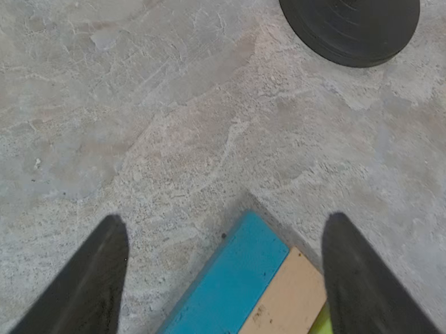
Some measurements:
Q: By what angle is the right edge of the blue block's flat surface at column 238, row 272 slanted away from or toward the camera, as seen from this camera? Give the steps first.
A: Normal (right, down, forward): x=0.13, y=-0.08, z=-0.99
Result: away from the camera by 10°
